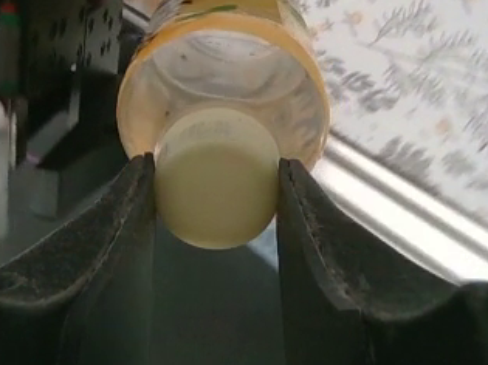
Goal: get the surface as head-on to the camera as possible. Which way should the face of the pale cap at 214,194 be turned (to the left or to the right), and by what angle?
turn it 1 degree to the left
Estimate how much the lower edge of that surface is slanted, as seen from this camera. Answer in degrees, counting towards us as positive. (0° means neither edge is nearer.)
-22
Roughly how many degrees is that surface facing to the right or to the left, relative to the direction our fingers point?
3 degrees to the right
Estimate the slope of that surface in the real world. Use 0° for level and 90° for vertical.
45 degrees
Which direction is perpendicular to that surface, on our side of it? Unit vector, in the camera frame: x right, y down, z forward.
x=0.07, y=0.36, z=-0.93
